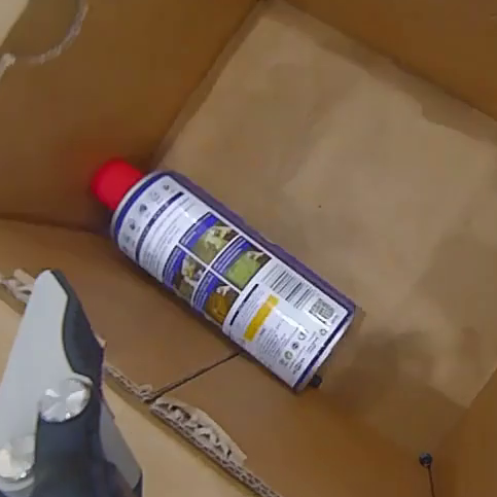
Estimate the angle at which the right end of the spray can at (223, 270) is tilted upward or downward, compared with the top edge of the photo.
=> 39° down
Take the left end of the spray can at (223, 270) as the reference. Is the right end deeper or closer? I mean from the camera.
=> Closer
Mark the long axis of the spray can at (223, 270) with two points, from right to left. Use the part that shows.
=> (336, 361) and (102, 171)
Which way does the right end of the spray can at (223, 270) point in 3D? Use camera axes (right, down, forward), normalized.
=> [0.75, 0.60, -0.28]
